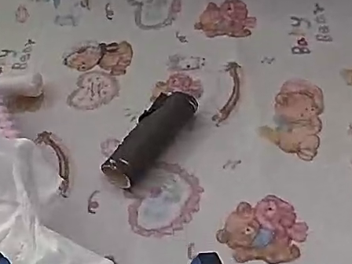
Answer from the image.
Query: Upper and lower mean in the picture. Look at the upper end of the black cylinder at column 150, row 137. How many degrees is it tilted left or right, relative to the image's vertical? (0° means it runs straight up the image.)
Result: 39° right
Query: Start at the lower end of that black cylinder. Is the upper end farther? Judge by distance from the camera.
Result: yes
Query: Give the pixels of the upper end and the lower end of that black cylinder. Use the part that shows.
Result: column 188, row 91 and column 113, row 182
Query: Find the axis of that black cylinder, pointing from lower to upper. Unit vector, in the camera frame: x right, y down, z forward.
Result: (0.55, -0.69, 0.48)
